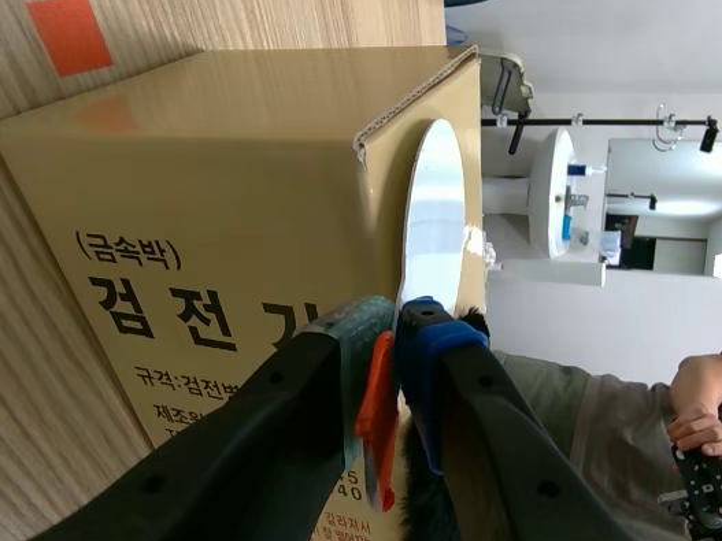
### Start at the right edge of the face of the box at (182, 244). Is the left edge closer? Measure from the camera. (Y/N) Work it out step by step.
Normal (right, down, forward): x=-0.41, y=0.51, z=-0.75
Result: N

